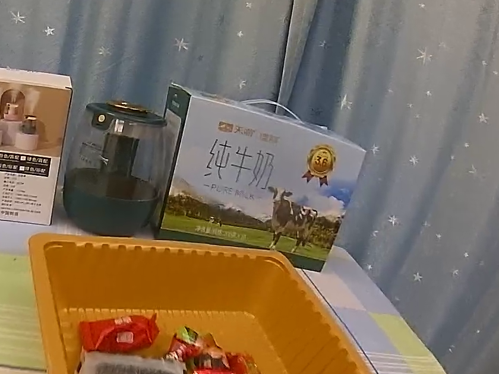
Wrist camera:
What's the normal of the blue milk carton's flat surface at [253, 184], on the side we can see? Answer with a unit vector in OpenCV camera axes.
x=0.35, y=0.31, z=-0.88
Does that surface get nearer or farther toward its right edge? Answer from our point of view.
farther
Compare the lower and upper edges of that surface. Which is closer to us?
upper
